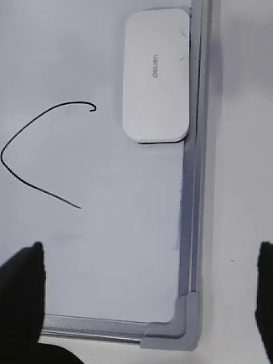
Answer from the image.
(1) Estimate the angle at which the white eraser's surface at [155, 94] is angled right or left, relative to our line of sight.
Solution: 10° left.
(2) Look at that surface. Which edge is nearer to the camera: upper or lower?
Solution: Lower.
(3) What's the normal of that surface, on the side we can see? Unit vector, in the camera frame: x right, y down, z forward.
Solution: x=-0.21, y=-0.17, z=-0.96
